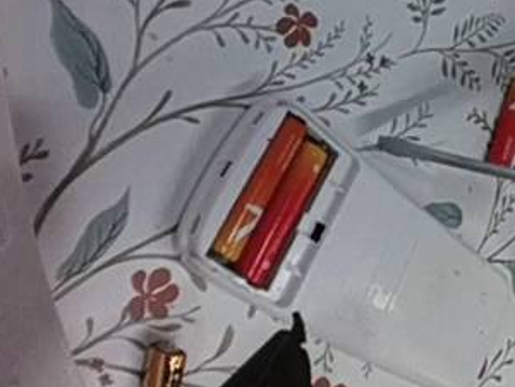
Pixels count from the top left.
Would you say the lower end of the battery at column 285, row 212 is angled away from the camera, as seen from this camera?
no
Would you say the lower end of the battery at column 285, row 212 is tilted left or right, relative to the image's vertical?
left
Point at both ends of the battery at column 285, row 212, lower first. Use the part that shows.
column 248, row 282 and column 323, row 142
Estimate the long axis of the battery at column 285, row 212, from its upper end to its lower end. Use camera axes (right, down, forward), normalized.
x=-0.50, y=0.85, z=-0.15
